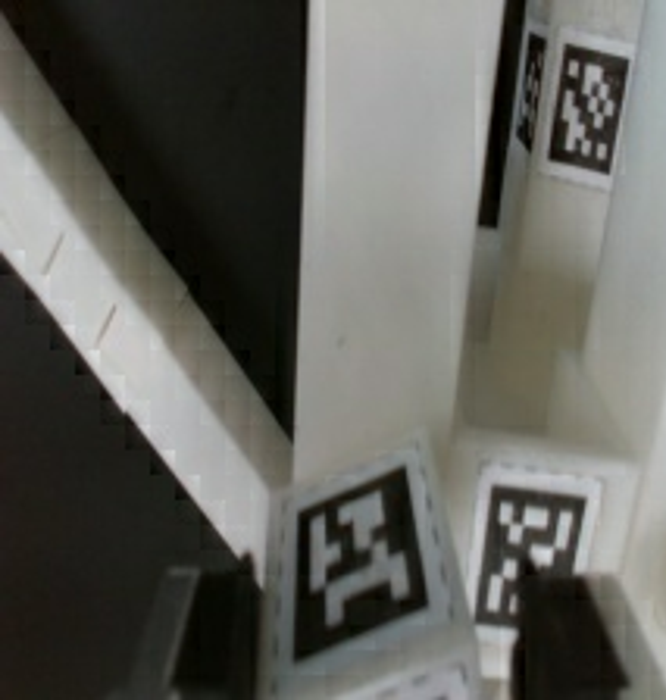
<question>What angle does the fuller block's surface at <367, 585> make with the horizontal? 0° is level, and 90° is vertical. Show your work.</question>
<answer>Normal (right, down, forward): (-0.26, -0.86, -0.43)
Up: (-0.01, 0.39, -0.92)
Result: 86°</answer>
